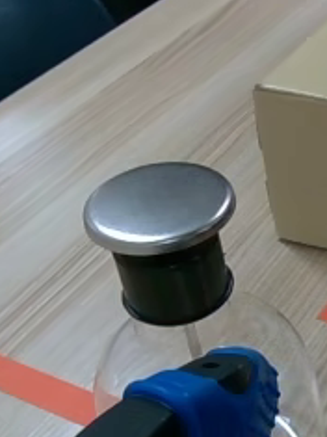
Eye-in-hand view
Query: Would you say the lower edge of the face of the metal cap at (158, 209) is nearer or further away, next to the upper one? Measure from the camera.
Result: Nearer.
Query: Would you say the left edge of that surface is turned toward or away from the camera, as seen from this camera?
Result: Away from the camera.
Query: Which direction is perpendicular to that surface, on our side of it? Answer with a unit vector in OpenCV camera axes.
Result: x=-0.17, y=-0.80, z=-0.58
